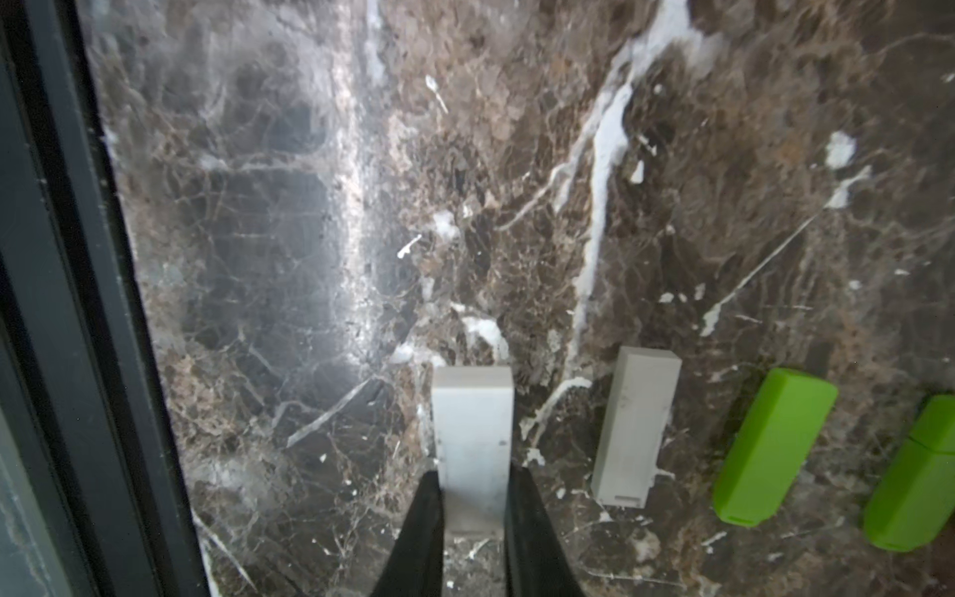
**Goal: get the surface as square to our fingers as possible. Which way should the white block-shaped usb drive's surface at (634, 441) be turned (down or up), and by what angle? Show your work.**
Normal (right, down, forward): [-0.03, 0.28, -0.96]
Fingers: [0.01, -0.45, 0.89]
Result: turn it down by 10°

